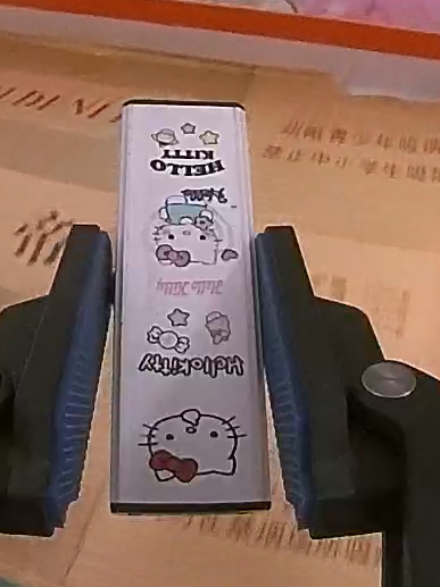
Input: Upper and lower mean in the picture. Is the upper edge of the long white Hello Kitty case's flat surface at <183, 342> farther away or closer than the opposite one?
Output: Farther away
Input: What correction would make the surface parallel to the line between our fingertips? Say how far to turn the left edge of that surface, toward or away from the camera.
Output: Turn it 1 deg toward the camera
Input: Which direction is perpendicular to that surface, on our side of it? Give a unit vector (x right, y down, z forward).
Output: [0.02, -0.34, -0.94]
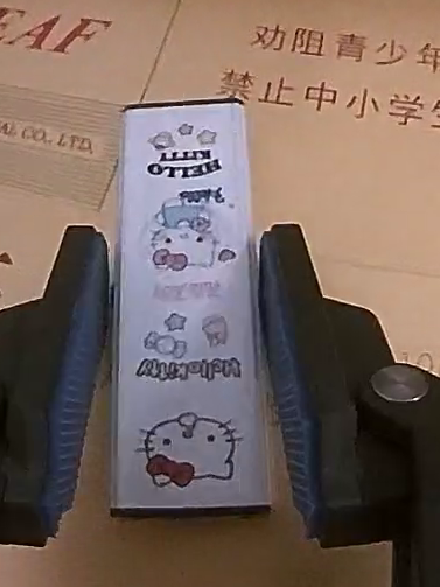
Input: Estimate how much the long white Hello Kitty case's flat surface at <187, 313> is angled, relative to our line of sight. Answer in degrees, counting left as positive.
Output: 7
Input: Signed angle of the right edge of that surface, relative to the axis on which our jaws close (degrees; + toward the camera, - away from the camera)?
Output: 7
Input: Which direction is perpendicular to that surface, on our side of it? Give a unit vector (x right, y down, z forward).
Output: [-0.08, -0.30, -0.95]
